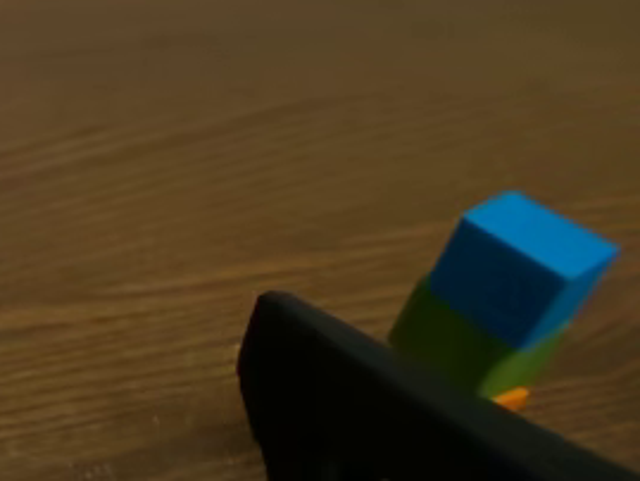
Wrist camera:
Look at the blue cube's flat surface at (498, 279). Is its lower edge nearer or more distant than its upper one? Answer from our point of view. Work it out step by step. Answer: Normal (right, down, forward): [-0.51, 0.39, -0.77]
Result: more distant
